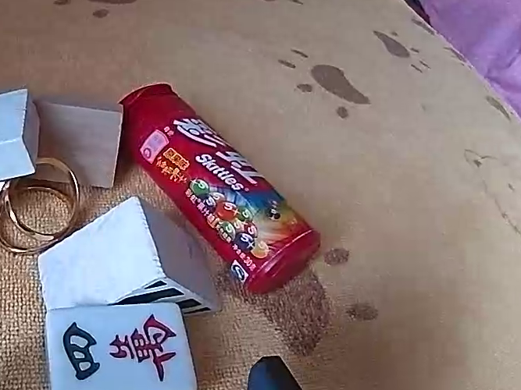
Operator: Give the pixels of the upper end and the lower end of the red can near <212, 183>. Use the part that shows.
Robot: <127, 94> and <294, 276>
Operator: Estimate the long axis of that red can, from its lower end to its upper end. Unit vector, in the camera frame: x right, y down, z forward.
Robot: x=-0.65, y=-0.69, z=0.32
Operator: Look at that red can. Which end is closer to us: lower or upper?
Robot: The lower end.
